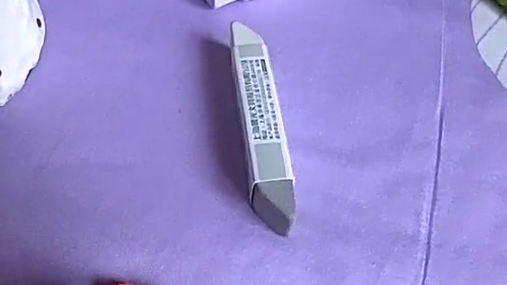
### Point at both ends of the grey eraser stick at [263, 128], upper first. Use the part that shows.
[244, 20] and [278, 236]

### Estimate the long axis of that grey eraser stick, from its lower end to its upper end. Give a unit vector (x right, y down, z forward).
x=-0.12, y=-0.88, z=0.45

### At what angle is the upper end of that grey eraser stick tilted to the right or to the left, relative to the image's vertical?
9 deg to the left

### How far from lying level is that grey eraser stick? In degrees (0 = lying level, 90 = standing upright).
1 deg

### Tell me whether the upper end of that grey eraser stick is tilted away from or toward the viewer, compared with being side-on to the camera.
Away from the viewer

